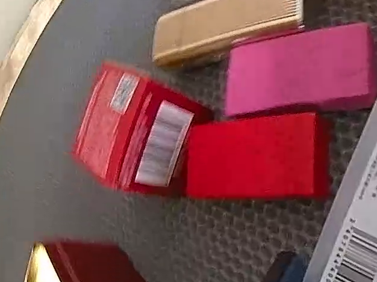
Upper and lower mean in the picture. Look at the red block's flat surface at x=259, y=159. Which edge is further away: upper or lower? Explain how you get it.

Normal (right, down, forward): (-0.65, -0.20, -0.74)
Result: The upper edge.

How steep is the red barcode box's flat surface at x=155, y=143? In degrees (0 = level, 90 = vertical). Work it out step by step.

Normal (right, down, forward): (0.65, 0.17, -0.74)
Up: (-0.66, -0.21, -0.72)
Result: 86°.

